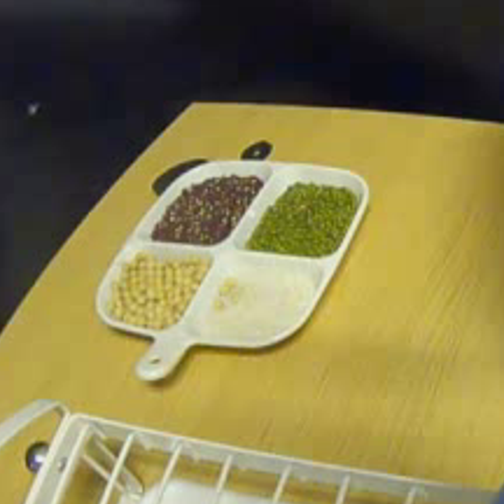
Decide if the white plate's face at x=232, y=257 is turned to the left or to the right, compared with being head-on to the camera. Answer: Left.
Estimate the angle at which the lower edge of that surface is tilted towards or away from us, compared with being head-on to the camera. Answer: 46° towards.
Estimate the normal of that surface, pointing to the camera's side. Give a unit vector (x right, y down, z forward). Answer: x=-0.30, y=-0.69, z=-0.66
